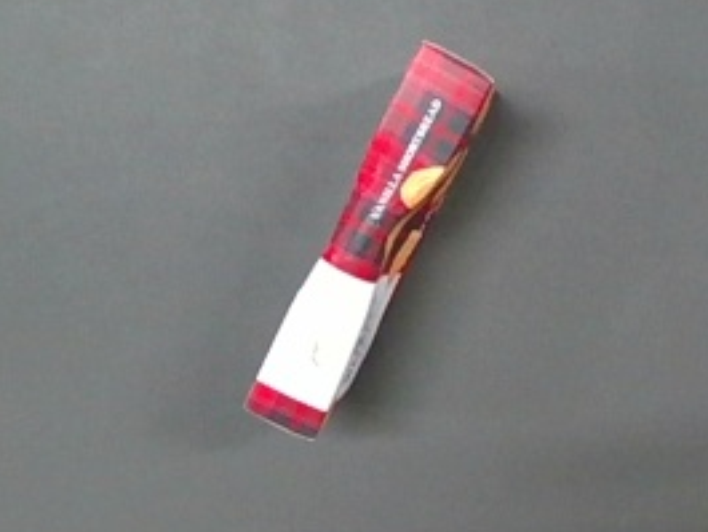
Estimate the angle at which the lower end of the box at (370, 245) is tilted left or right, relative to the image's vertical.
26 degrees left
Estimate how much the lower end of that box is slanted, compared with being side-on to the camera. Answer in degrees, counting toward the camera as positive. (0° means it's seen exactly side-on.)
-7
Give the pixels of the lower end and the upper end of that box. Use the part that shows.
(279, 427) and (463, 59)
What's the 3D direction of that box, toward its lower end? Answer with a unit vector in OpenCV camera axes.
x=-0.44, y=0.89, z=0.15
